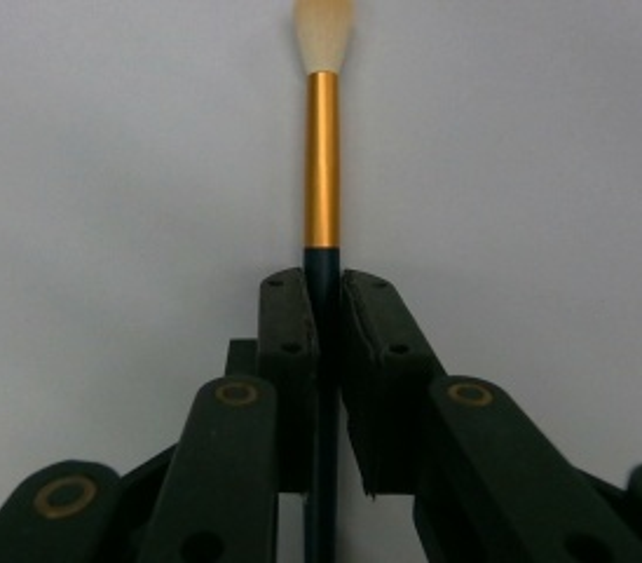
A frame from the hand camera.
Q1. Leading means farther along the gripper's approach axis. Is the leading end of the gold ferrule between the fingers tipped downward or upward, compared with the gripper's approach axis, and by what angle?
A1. Up by 74 degrees.

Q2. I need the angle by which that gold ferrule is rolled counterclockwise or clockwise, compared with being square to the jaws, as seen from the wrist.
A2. 0 degrees.

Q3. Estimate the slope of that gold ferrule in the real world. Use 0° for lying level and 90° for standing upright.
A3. 1 degree.

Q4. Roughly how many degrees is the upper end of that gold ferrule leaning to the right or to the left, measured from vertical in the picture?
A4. 0 degrees.

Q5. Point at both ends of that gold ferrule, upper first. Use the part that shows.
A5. <322, 73> and <322, 247>

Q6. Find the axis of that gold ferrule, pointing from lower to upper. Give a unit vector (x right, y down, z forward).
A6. x=0.00, y=-1.00, z=-0.03

